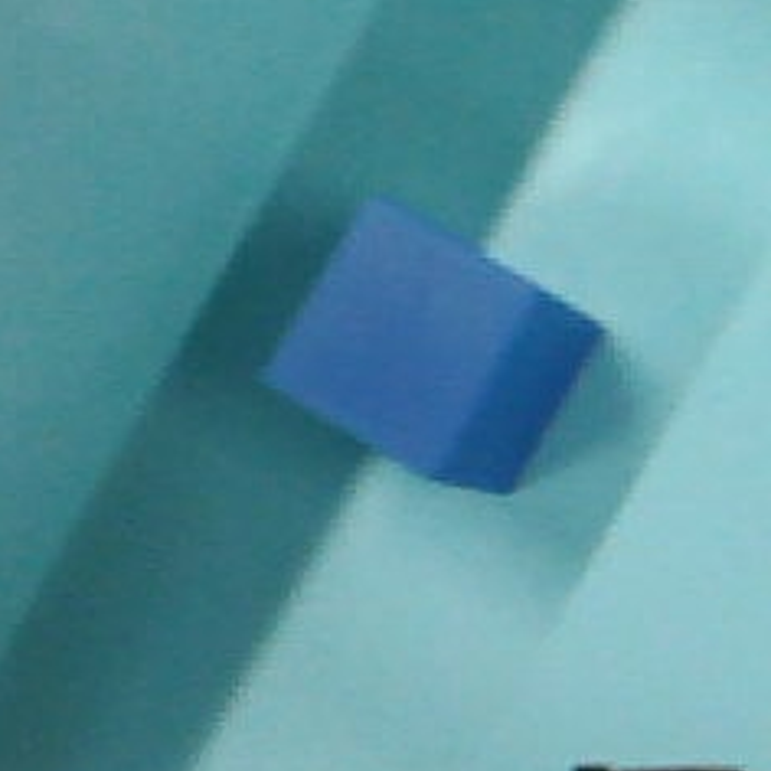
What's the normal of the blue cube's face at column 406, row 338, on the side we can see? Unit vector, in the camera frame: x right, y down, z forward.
x=-0.39, y=-0.21, z=-0.90
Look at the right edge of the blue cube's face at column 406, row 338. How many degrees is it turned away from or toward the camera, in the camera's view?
toward the camera by 23°
